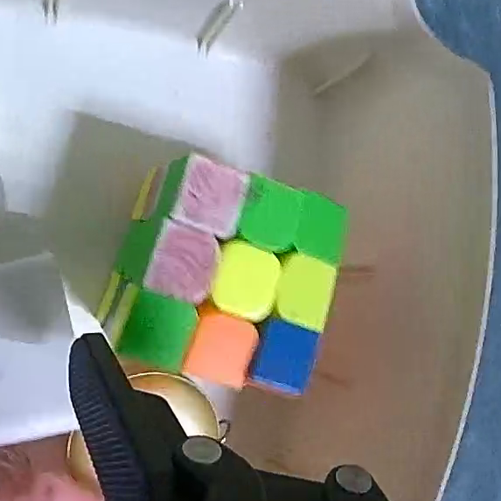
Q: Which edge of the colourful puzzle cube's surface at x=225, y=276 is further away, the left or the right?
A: right
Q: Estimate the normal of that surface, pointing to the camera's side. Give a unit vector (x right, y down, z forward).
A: (0.38, 0.00, -0.93)
